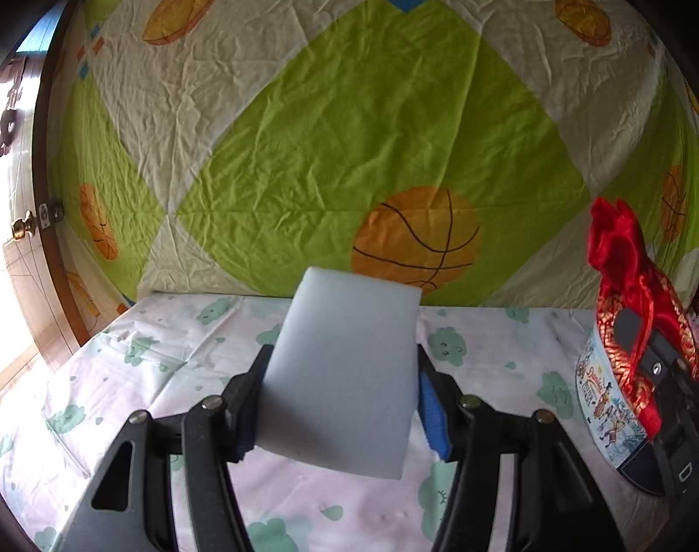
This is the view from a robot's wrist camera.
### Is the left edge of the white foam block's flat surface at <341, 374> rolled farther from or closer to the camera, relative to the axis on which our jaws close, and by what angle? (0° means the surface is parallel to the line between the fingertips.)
2 deg closer

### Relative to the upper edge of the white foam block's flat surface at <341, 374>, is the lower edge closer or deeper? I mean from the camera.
closer

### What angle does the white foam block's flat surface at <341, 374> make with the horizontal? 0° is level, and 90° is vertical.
25 deg

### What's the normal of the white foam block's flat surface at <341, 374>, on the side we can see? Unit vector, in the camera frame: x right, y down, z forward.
[0.08, -0.66, -0.75]

